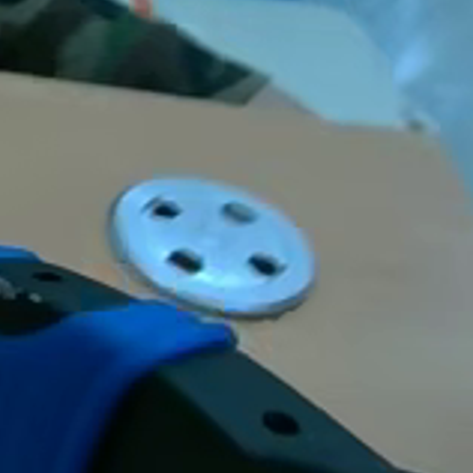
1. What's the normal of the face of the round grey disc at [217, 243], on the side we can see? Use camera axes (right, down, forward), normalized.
[0.35, -0.68, -0.65]
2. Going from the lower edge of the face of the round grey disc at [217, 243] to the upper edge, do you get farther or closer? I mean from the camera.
farther
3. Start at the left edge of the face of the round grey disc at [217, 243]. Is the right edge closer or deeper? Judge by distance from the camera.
deeper
